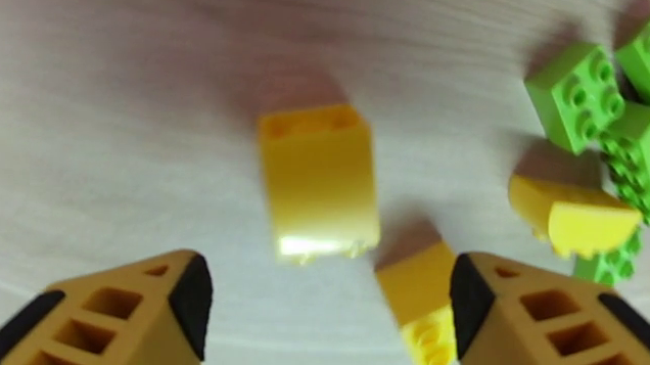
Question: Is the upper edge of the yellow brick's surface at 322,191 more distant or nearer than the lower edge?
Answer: Nearer.

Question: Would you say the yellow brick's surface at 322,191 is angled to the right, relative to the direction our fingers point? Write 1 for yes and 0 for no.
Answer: 1

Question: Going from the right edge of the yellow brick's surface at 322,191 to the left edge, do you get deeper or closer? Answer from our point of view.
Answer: Closer.

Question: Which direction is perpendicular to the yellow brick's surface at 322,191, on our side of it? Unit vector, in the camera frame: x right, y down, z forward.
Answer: (0.14, 0.32, -0.94)

